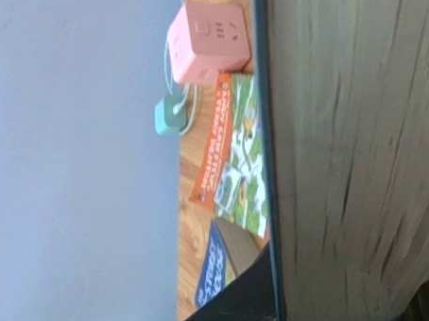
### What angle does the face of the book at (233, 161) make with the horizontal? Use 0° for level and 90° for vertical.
10°

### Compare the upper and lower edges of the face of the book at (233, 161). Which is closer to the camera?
Lower

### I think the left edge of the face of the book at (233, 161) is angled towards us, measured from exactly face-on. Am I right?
No

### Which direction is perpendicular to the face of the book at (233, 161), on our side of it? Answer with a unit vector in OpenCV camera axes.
[-0.90, -0.13, -0.43]

